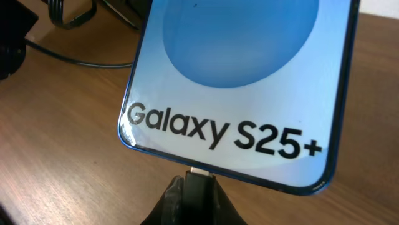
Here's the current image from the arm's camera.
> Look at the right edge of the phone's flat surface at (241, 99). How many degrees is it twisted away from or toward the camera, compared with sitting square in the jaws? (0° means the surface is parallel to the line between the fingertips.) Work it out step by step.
Normal (right, down, forward): (-0.23, -0.17, -0.96)
Line between the fingertips: (1.00, 0.01, 0.00)
Result: 14° toward the camera
